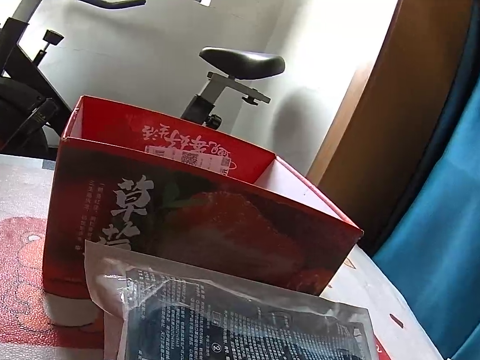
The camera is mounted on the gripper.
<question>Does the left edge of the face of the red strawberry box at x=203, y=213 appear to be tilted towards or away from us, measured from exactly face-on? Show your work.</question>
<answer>Normal (right, down, forward): x=0.34, y=0.39, z=-0.86
Result: Towards</answer>
